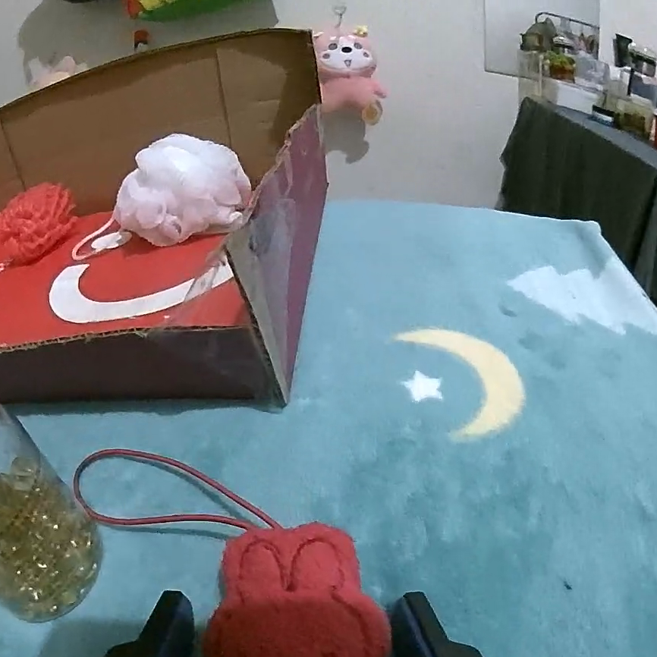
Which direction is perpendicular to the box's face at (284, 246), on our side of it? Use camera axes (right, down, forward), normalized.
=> (0.99, -0.02, -0.12)
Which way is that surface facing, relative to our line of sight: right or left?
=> Right.
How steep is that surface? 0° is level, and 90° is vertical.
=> 88 degrees.
